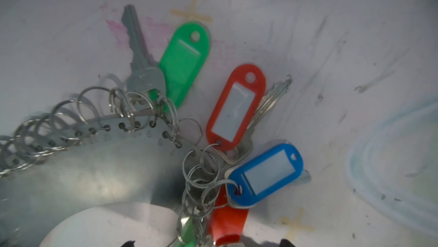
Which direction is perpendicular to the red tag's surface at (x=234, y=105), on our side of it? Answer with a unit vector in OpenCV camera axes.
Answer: [0.03, 0.00, -1.00]
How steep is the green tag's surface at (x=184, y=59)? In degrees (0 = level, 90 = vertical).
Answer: 1°.
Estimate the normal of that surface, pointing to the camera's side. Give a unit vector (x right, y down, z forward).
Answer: [0.02, -0.02, -1.00]
